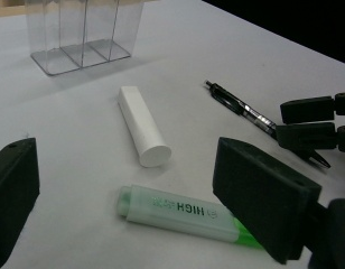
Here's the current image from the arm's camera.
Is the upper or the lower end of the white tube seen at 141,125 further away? the upper end
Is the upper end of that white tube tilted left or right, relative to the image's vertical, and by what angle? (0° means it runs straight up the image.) 23° left
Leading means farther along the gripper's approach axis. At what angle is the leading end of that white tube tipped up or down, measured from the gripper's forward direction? 27° up
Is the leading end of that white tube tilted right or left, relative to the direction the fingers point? left
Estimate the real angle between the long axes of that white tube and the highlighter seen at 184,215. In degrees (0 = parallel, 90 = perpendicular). 68°
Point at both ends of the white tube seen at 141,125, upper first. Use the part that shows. 124,85 and 158,165
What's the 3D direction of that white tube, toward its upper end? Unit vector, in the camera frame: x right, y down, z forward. (-0.36, -0.69, 0.63)
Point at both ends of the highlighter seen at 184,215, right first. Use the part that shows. 262,234 and 118,199
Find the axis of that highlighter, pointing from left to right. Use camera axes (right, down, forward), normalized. (0.95, 0.23, 0.21)
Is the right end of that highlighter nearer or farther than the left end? farther
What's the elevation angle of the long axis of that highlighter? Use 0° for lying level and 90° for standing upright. 0°
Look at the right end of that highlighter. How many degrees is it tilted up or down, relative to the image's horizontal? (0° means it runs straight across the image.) 14° down
